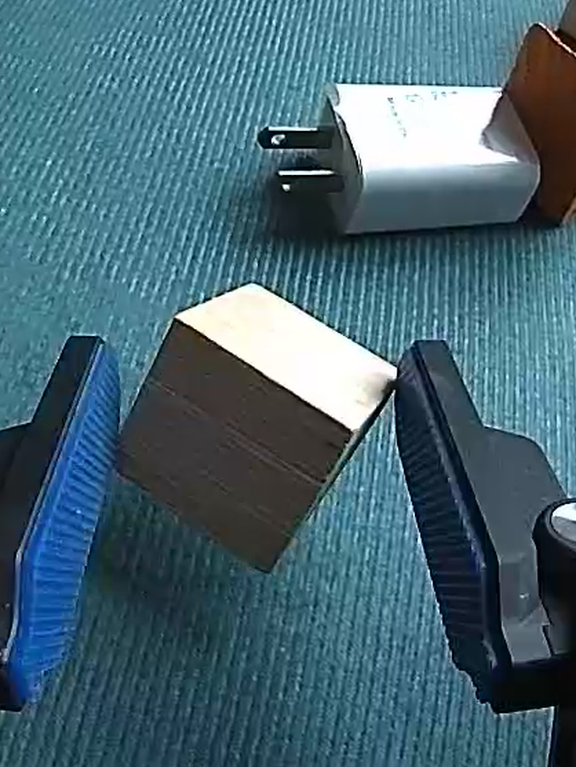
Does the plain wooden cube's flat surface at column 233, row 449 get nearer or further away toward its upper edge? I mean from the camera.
Nearer
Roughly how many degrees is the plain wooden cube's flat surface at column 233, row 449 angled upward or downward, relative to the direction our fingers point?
Up by 5°
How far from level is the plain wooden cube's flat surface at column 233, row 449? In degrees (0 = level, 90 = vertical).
63°
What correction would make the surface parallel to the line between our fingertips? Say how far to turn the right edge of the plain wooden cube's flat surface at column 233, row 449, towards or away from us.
Turn it away from us by 28°
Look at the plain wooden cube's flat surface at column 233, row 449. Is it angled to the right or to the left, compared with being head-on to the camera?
Left
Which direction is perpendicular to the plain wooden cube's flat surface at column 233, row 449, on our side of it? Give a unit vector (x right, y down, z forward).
[-0.41, 0.41, -0.82]
